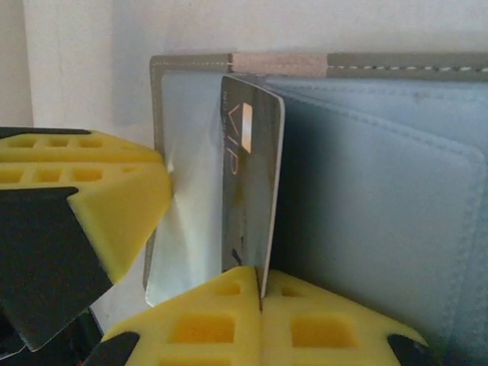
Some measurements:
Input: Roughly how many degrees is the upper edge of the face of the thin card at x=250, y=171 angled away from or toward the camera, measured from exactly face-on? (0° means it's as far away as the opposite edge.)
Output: 4 degrees toward the camera
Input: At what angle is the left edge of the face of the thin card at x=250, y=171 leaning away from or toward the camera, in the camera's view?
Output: 72 degrees away from the camera
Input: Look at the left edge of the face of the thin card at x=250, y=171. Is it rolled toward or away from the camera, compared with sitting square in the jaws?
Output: Away from the camera
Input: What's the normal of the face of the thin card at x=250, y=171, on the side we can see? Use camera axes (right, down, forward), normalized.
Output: x=-0.95, y=0.03, z=-0.30
